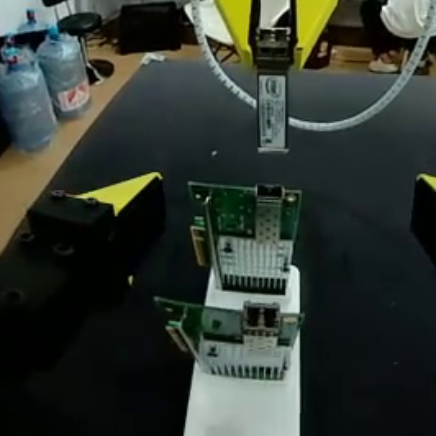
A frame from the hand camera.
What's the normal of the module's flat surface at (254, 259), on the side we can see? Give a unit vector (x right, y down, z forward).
x=-0.17, y=0.79, z=-0.59

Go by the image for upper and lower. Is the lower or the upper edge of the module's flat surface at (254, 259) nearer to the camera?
upper

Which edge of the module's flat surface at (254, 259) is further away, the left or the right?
left

